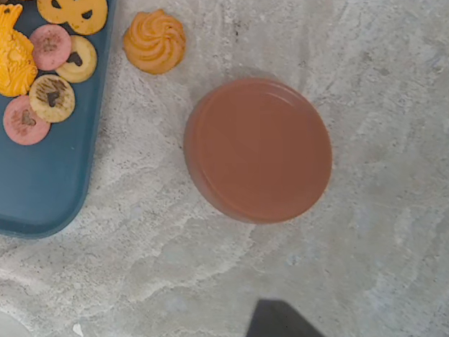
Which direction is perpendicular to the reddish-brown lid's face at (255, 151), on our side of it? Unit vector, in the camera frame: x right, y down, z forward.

[0.32, -0.04, -0.95]

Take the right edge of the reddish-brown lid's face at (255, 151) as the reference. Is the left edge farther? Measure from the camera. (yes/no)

no

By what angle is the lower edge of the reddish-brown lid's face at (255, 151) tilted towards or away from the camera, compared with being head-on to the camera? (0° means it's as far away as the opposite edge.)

towards the camera by 4 deg

